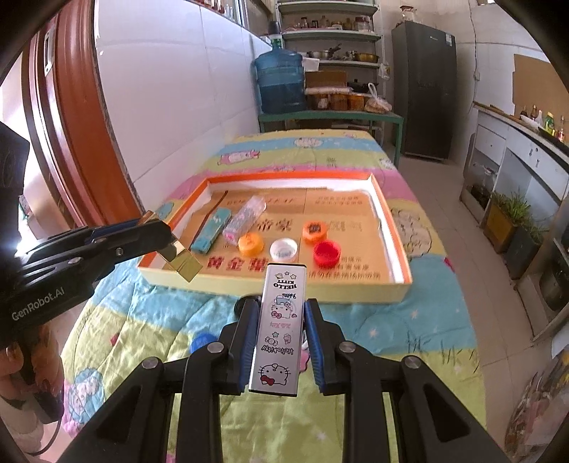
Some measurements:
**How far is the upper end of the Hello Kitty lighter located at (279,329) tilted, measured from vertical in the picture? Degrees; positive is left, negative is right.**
-6

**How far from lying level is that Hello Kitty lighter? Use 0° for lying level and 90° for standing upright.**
9°

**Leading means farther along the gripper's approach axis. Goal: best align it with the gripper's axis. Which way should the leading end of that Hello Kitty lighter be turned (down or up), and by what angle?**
turn it 39° down

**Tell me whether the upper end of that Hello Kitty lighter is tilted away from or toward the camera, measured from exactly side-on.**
away from the camera

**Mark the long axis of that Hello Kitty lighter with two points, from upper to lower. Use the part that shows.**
(286,262) and (272,394)

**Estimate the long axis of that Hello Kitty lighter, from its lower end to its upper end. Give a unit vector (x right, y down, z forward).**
[0.09, -0.75, 0.65]

